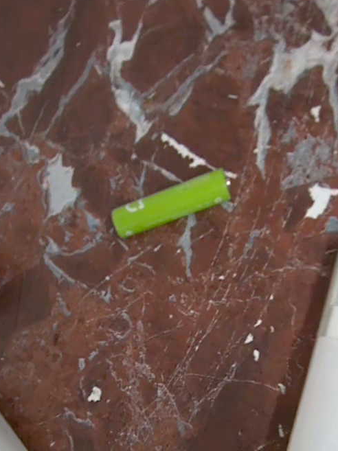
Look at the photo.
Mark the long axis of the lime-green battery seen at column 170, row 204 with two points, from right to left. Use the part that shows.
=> column 227, row 182 and column 114, row 226
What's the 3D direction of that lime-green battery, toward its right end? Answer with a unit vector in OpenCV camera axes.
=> x=0.93, y=-0.32, z=-0.16
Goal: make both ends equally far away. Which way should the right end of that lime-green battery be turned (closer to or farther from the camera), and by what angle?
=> Turn it 9 deg farther from the camera.
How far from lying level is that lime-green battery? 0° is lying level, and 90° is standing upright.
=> 1 deg.
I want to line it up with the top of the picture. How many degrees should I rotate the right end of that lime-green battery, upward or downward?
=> Turn it 21 deg down.
